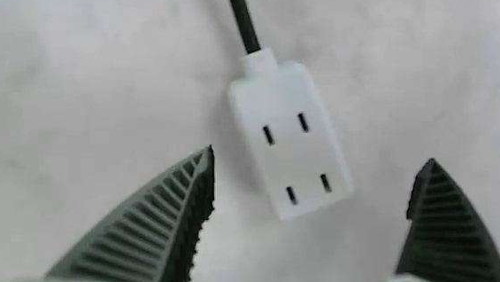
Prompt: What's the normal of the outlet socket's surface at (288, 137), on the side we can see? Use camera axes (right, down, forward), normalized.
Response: [0.06, 0.36, -0.93]

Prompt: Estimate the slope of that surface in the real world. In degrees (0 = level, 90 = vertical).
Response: 2 deg

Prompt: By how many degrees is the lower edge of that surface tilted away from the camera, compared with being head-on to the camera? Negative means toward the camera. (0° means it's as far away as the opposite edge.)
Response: 21

